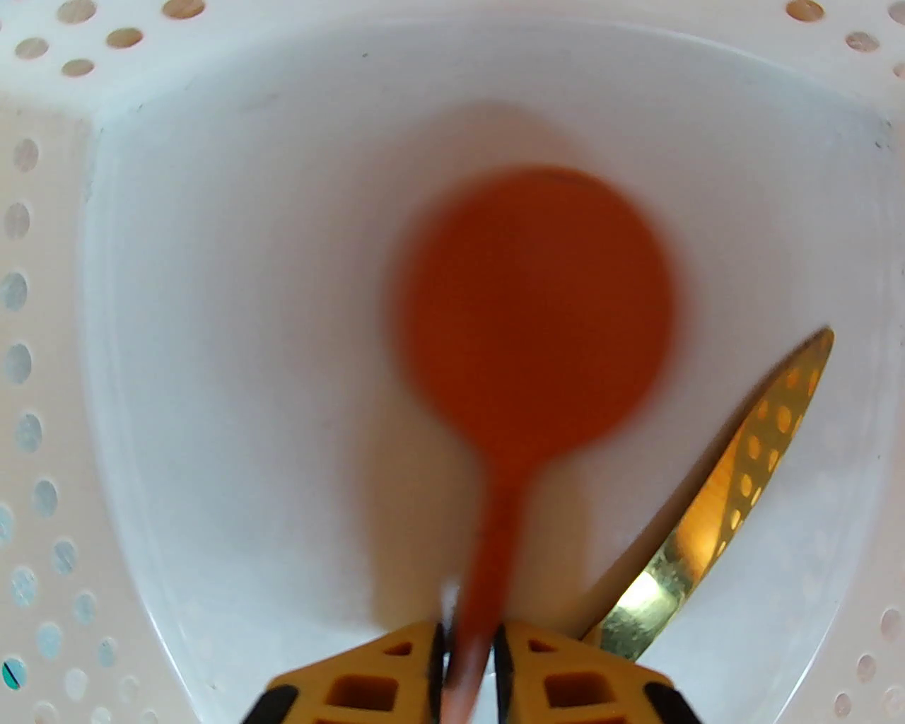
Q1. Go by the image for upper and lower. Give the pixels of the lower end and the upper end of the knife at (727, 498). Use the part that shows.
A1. (603, 657) and (818, 321)

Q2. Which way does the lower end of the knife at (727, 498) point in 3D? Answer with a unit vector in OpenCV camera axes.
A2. x=-0.44, y=0.88, z=0.18

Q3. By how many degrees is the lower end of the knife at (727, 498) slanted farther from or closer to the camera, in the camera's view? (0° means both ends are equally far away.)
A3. 9 deg farther

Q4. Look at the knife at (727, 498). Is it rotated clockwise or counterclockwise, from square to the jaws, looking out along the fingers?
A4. CW

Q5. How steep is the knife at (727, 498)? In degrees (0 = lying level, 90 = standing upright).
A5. 2 deg

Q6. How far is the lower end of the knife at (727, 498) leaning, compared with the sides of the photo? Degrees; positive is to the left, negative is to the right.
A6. 33

